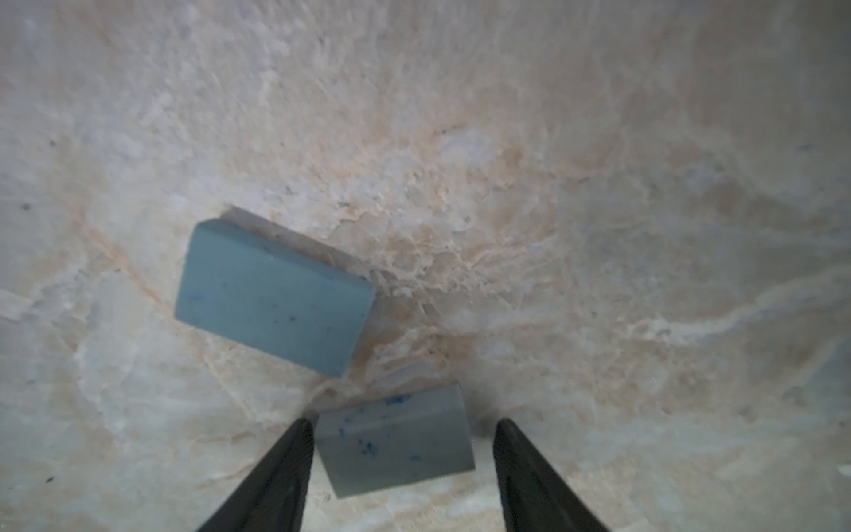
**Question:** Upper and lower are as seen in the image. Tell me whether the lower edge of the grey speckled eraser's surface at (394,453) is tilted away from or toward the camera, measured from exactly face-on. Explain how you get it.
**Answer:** Normal (right, down, forward): (0.08, 0.26, -0.96)
Result: away

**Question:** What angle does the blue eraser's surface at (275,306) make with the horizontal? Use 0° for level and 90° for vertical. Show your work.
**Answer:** Normal (right, down, forward): (0.09, 0.29, -0.95)
Up: (0.10, 0.31, -0.95)
Result: 1°

